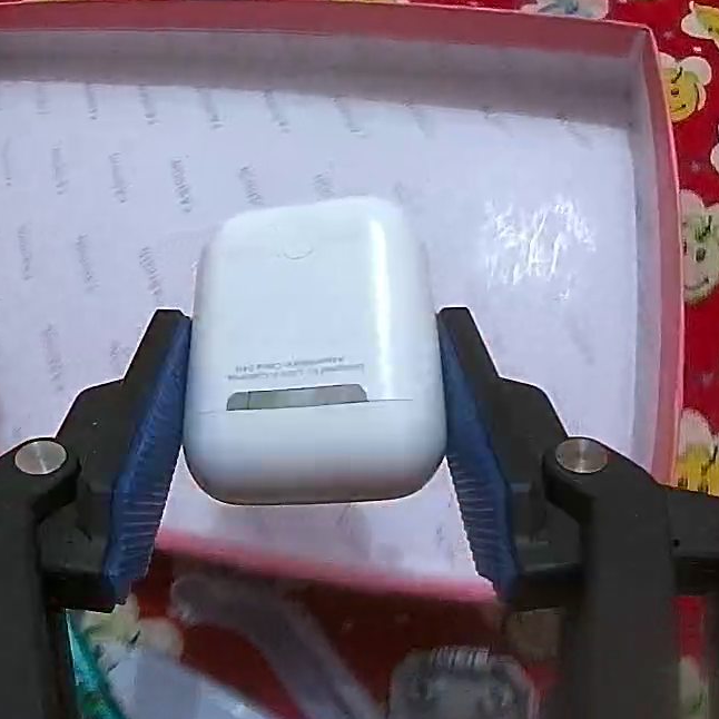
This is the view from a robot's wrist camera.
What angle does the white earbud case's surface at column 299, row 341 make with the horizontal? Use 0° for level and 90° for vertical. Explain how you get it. Normal (right, down, forward): (-0.15, -0.37, -0.92)
Up: (-0.07, -0.42, -0.91)
Result: 5 deg
